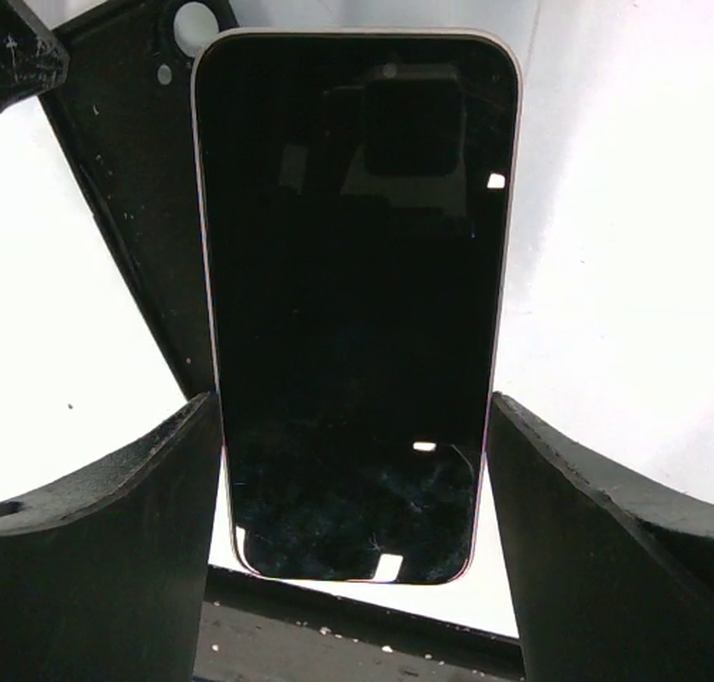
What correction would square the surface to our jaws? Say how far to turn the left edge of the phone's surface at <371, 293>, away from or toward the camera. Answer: turn it toward the camera by 2 deg
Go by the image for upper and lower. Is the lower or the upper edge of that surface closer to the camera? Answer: the upper edge
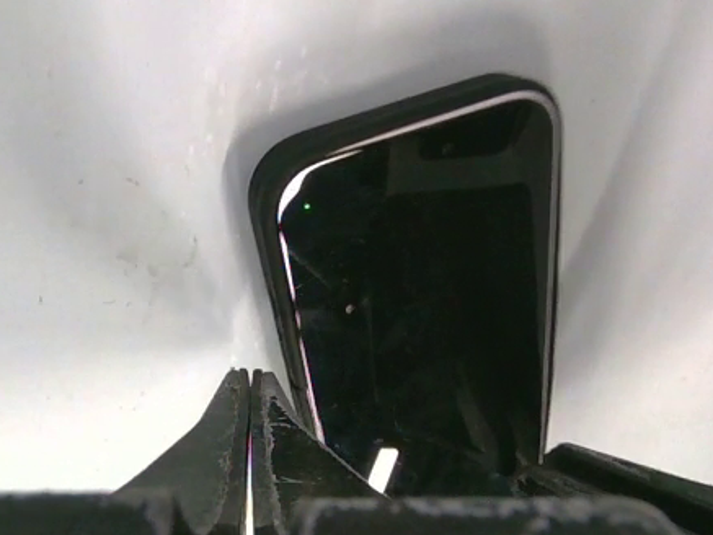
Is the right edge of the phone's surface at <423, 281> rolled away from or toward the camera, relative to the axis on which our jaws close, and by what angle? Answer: away from the camera by 17 deg
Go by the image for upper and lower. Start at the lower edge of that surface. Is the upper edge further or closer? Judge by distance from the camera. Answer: closer
